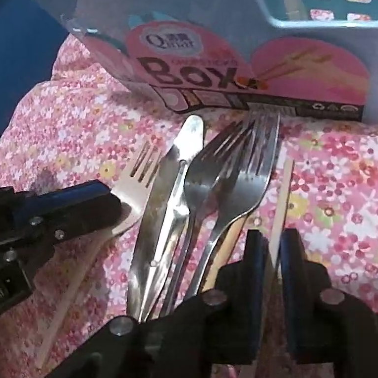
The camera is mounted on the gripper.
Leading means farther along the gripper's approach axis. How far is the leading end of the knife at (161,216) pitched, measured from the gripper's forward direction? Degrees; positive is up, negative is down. 53
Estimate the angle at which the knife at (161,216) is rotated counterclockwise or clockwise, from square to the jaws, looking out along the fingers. 13 deg clockwise.
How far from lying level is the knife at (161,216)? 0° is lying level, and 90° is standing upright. 3 deg.
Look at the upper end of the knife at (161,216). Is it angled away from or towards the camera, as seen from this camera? Away from the camera.
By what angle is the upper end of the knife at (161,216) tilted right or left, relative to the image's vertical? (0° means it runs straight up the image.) 15 deg right.
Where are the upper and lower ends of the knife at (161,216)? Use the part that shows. (193,114) and (138,320)
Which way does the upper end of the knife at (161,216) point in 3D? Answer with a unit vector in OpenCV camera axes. [0.26, -0.93, 0.24]
